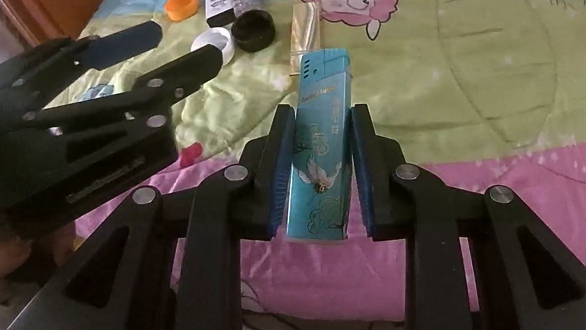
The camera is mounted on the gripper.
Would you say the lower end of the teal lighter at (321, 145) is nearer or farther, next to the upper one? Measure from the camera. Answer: nearer
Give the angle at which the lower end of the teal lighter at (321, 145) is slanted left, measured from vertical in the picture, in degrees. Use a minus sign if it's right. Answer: 3
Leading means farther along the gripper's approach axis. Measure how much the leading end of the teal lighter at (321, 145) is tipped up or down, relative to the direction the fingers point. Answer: up by 39 deg
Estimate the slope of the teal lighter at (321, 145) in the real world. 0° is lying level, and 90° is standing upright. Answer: 7 deg
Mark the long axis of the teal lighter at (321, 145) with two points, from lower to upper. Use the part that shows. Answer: (316, 242) and (326, 47)
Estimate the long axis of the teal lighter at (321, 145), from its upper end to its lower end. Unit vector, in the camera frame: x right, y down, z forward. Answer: x=-0.08, y=0.98, z=-0.19
